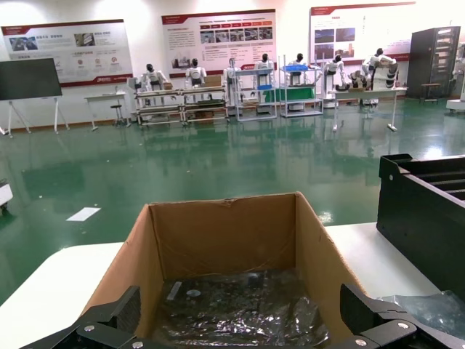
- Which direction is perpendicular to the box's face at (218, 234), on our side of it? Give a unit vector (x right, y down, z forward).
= [0.00, 0.30, -0.95]
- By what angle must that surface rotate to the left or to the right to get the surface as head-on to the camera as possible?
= turn it 3 deg right
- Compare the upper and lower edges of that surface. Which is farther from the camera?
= lower
